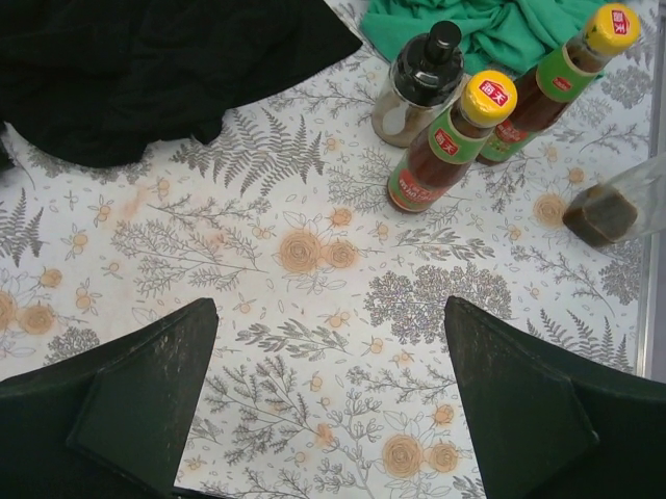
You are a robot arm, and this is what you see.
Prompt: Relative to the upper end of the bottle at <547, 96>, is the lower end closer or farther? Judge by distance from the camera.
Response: Farther.

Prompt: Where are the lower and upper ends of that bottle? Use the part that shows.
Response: <484, 165> and <628, 7>

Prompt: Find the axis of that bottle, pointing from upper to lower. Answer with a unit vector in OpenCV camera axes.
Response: x=-0.10, y=0.30, z=0.95

